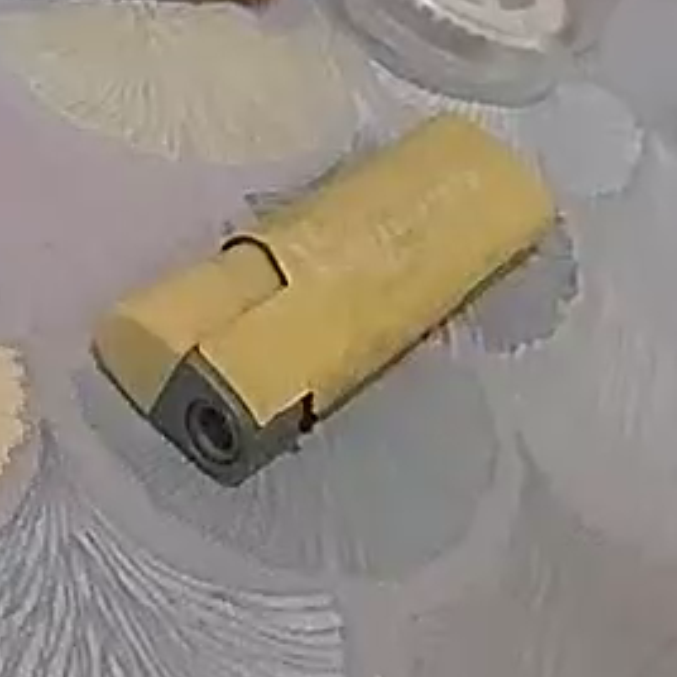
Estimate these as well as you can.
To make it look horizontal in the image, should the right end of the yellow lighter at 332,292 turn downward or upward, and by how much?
turn it 36° down
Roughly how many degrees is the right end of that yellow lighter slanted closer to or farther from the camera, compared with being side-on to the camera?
50° farther
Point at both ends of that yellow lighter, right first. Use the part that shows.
526,150 and 135,431
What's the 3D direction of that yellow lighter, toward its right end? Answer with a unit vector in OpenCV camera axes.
x=0.54, y=-0.40, z=0.74
